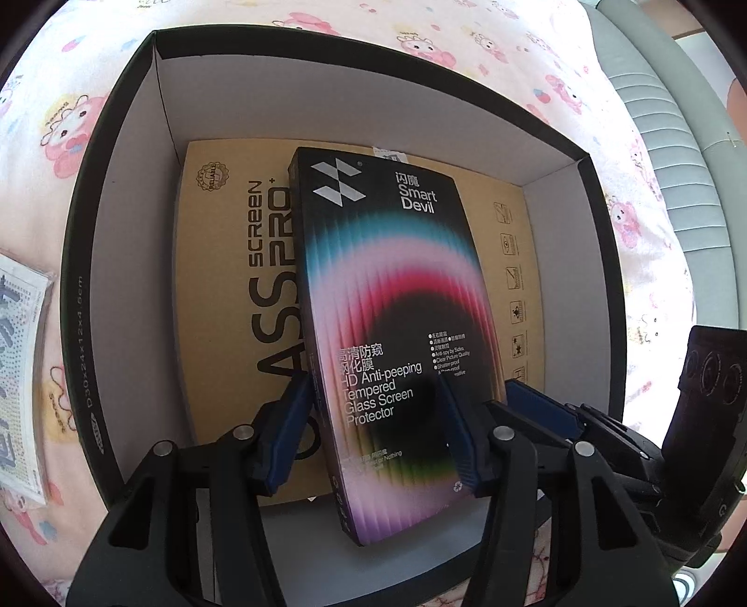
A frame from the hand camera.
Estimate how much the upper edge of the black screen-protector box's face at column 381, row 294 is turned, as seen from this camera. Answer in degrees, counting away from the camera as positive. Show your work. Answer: Normal (right, down, forward): x=0.41, y=-0.22, z=-0.89
Result: 16
